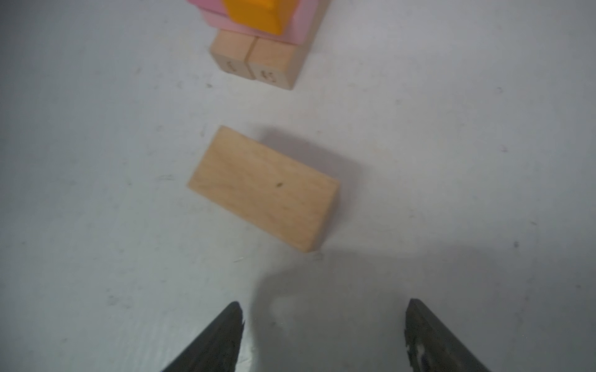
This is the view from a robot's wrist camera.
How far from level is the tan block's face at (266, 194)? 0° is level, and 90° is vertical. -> 1°
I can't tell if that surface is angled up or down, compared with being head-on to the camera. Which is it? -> Up
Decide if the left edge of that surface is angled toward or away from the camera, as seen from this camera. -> Away
